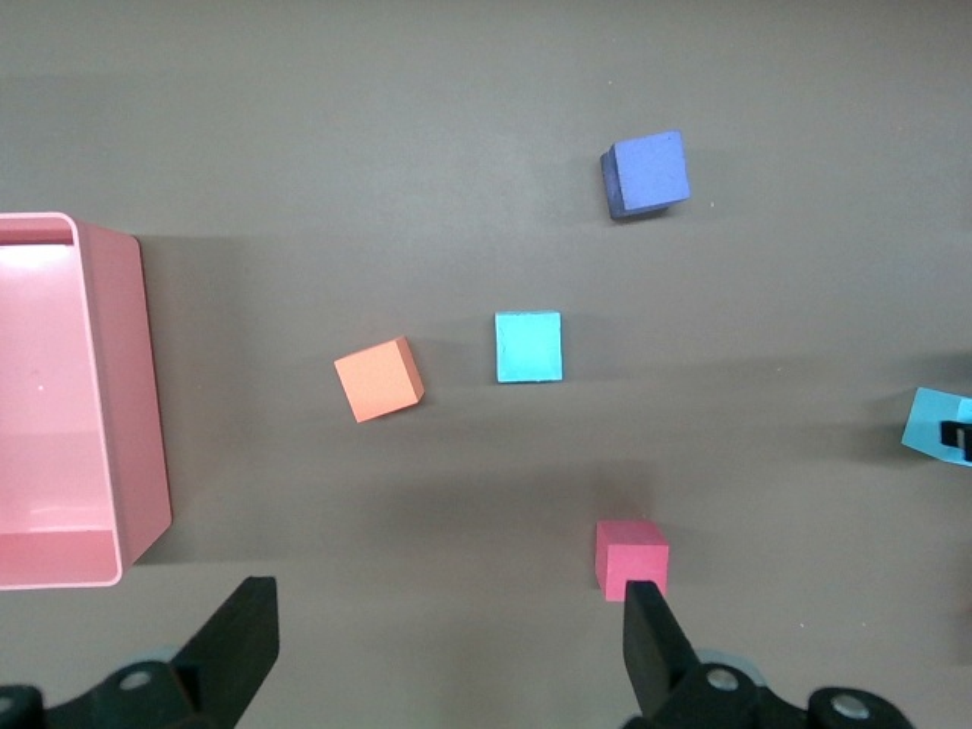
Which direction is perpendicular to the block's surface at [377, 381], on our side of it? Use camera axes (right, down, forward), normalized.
x=0.01, y=0.12, z=-0.99
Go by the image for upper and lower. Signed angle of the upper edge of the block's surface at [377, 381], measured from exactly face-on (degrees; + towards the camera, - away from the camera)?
9
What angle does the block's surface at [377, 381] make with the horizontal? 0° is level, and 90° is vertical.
1 deg
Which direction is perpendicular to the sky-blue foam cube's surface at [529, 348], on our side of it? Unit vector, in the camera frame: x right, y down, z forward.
x=0.00, y=0.12, z=-0.99
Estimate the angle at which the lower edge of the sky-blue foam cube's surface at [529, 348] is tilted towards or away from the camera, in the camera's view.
5 deg away from the camera
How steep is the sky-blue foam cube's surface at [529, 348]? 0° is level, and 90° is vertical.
1 deg
